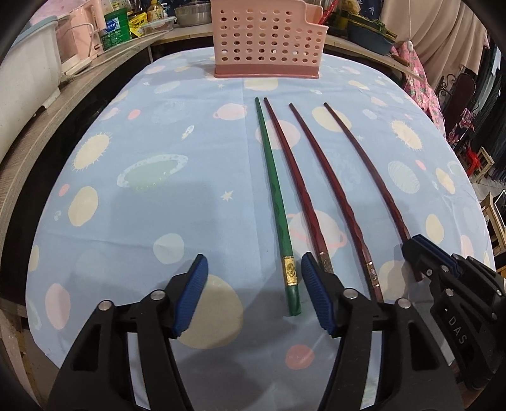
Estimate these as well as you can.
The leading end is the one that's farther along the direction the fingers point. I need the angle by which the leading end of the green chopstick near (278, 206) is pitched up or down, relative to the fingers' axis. 45° up
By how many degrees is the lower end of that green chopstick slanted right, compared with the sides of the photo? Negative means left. 10
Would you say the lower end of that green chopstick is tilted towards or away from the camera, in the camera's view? Towards the camera
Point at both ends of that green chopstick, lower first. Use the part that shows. (295, 315) and (256, 97)
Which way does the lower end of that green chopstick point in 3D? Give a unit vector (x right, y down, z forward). [0.09, 0.87, -0.49]
